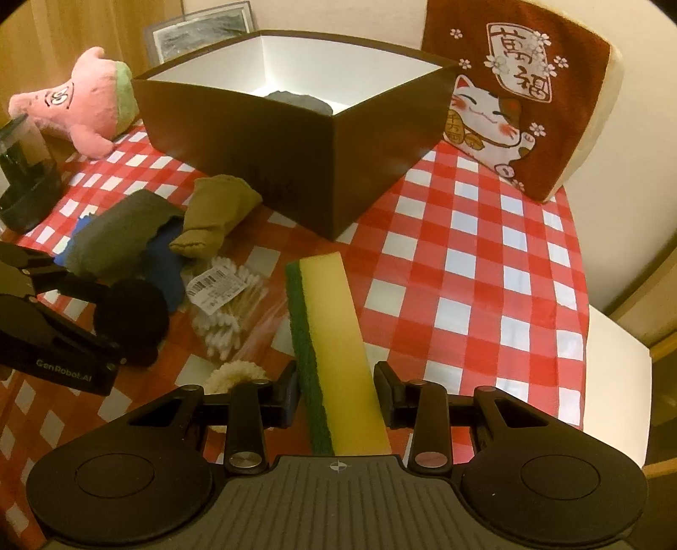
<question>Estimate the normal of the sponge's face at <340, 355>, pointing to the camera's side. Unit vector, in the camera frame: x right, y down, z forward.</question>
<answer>[-0.03, -0.59, -0.81]</answer>
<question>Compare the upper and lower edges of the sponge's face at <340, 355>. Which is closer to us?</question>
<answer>Lower.</answer>
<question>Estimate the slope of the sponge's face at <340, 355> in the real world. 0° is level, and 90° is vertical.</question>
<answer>3°.</answer>
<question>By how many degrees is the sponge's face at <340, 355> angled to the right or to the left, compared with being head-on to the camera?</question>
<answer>2° left.</answer>
